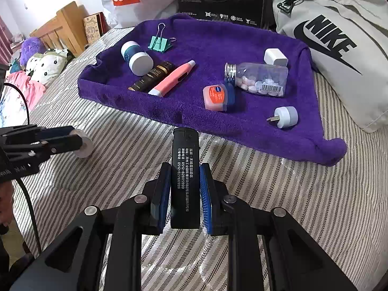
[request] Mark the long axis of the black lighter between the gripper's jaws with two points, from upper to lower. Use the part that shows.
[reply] [184, 127] and [186, 228]
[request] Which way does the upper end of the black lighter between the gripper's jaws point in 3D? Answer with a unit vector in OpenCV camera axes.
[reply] (-0.04, -0.93, 0.36)
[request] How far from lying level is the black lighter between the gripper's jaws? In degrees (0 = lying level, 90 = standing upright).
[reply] 4°
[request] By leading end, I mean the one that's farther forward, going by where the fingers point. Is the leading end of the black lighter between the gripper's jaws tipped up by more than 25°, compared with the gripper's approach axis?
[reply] yes
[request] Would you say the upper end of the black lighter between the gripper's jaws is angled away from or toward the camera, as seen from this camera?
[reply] away
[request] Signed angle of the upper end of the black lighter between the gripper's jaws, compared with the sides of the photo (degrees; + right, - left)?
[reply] -1
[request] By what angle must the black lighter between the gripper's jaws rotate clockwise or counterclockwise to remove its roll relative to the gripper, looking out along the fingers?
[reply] turn it clockwise by 2°
